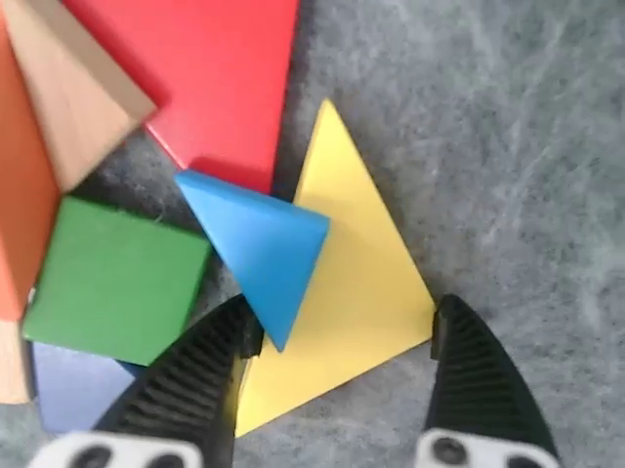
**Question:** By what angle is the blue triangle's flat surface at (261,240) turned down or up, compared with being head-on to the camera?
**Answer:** 27 degrees down

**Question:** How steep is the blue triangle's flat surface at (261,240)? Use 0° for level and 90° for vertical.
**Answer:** 5 degrees

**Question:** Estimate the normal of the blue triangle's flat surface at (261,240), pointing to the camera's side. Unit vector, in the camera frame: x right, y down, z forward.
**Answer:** (-0.05, 0.44, -0.90)

